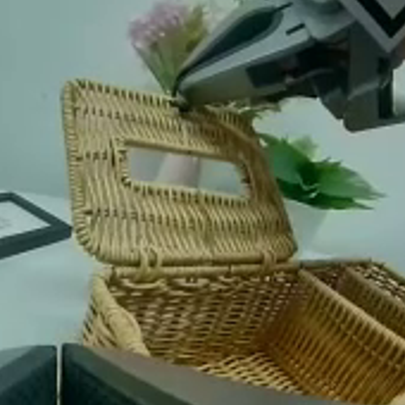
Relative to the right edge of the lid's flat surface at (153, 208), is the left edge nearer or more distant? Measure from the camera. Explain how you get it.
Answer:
Normal (right, down, forward): x=0.61, y=-0.39, z=-0.69
Result: Nearer.
